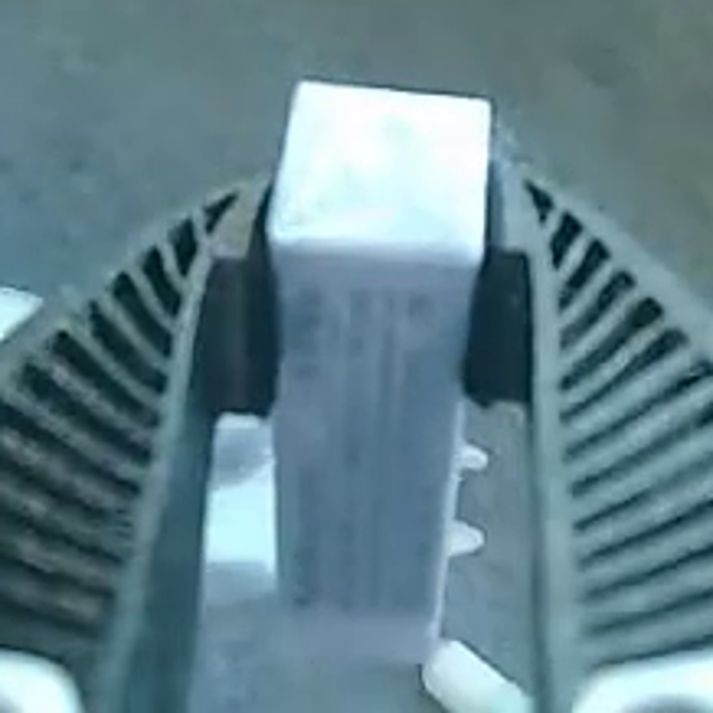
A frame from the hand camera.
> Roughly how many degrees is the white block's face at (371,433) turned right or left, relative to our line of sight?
left by 4°
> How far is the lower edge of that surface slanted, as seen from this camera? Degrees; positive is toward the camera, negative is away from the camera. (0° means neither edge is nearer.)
-50
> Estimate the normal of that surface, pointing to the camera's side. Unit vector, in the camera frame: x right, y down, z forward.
[-0.06, 0.73, -0.68]
